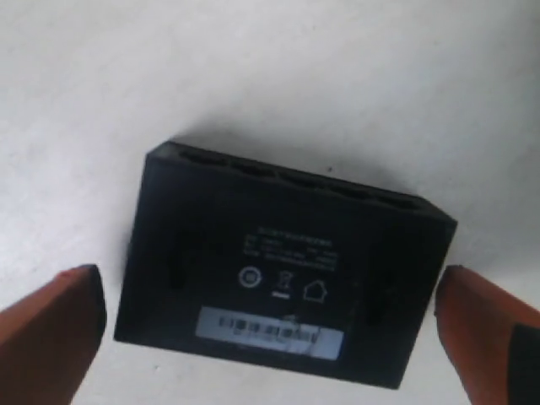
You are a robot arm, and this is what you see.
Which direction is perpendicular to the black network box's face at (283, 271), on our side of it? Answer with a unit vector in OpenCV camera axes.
x=0.05, y=0.24, z=-0.97
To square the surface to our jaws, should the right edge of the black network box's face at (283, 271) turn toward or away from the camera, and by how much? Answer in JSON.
{"turn": "toward", "degrees": 3}
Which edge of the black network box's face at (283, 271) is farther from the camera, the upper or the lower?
lower
